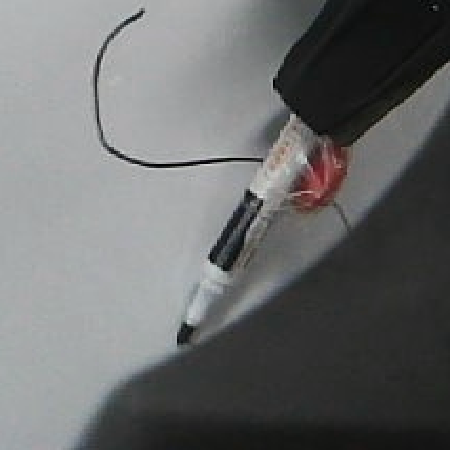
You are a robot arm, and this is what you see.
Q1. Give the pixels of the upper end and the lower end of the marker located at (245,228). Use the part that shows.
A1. (308,123) and (176,343)

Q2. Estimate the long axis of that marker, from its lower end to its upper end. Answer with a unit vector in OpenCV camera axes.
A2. [0.45, -0.79, -0.42]

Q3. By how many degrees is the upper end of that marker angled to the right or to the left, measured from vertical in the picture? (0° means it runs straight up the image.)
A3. 31 degrees right

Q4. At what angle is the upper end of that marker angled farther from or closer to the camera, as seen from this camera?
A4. 25 degrees closer

